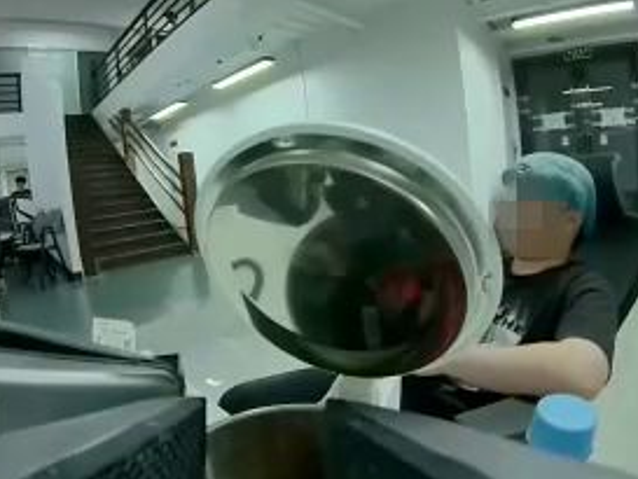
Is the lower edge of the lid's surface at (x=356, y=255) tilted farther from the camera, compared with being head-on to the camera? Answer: Yes.
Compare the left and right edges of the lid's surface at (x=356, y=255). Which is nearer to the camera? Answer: Right.
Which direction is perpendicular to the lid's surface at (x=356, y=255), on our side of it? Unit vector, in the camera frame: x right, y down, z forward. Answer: x=-0.31, y=0.54, z=-0.78
